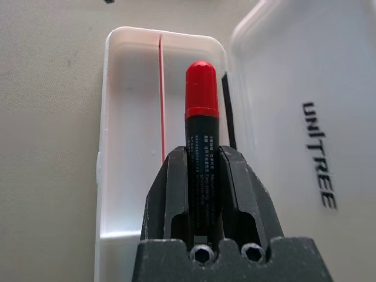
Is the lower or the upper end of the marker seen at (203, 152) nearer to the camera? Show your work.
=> Ends: upper (202, 61); lower (203, 248)
Axis, lower to upper (right, down, forward): (0.01, -0.97, 0.26)
Result: The lower end.
